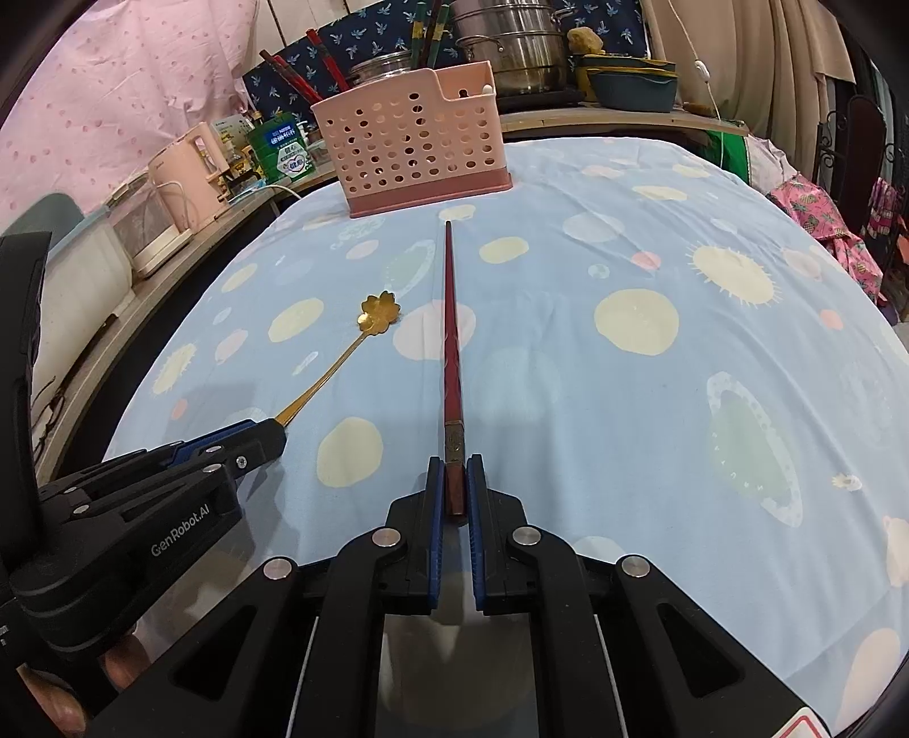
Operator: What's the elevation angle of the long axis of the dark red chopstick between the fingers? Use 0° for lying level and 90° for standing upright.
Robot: 1°
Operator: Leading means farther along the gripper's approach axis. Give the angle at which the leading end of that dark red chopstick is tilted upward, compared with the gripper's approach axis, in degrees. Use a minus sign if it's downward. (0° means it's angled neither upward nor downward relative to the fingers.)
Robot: 32
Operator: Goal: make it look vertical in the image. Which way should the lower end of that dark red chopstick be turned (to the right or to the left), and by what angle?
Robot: Turn it 2° to the left
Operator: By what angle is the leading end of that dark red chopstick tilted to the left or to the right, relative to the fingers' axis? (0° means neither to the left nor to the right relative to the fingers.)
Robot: 2° to the left
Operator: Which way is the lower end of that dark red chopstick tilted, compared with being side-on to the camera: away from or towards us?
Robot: Towards us
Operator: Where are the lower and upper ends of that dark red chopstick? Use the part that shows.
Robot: (456, 524) and (448, 220)
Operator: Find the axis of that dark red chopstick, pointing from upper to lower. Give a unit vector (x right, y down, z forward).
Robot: [0.02, 0.71, -0.70]
